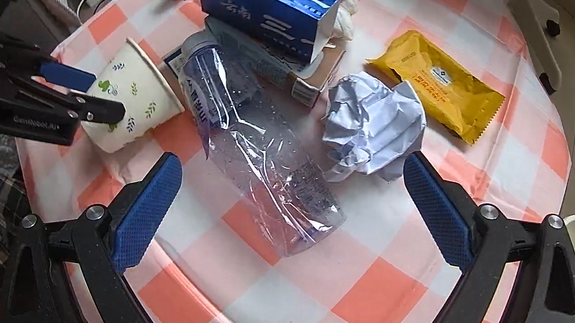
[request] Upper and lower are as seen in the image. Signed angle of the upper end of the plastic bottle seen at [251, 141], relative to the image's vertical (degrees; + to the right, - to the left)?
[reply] -34
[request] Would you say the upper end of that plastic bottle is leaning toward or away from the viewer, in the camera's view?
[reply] Away from the viewer.
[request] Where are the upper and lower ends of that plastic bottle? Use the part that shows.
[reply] [188, 37] and [322, 239]
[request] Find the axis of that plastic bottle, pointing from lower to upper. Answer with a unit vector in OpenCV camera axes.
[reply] (-0.57, -0.81, 0.12)
